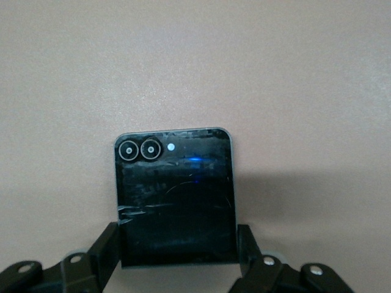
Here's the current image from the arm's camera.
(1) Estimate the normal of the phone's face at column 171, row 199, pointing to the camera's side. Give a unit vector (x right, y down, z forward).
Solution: (-0.03, -0.04, -1.00)
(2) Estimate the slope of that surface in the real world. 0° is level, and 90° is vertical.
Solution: 2 degrees
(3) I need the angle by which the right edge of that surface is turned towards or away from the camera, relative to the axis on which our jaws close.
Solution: 2 degrees towards the camera
